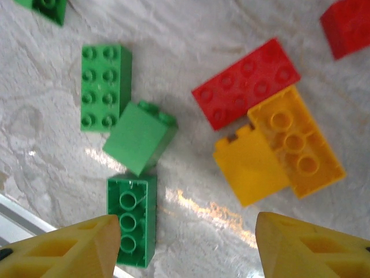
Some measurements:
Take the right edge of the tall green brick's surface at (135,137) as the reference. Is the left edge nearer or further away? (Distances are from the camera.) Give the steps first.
Normal (right, down, forward): (-0.18, 0.07, -0.98)
Result: Further away.
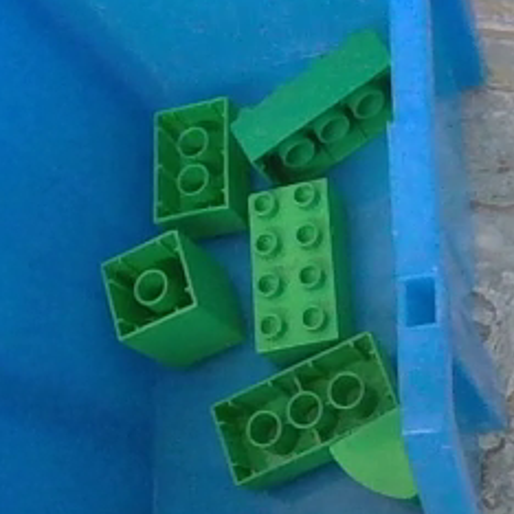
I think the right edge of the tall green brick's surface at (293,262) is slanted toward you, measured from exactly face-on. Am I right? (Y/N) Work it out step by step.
Normal (right, down, forward): (-0.42, -0.39, -0.82)
Result: Y
